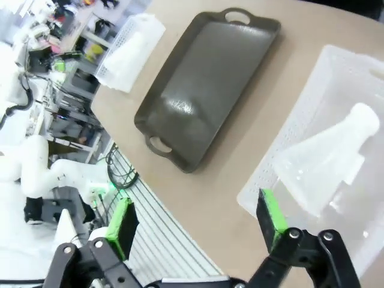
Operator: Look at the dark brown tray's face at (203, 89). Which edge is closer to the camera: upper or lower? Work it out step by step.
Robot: Normal (right, down, forward): (-0.61, -0.23, -0.76)
Result: lower
